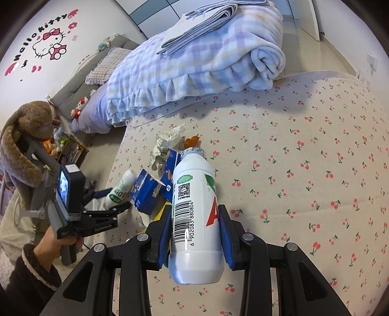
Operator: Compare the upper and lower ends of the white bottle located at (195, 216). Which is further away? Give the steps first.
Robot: Ends: lower (198, 284); upper (192, 147)
Axis, upper to lower (right, down, forward): (0.03, 0.72, -0.69)
Result: Upper.
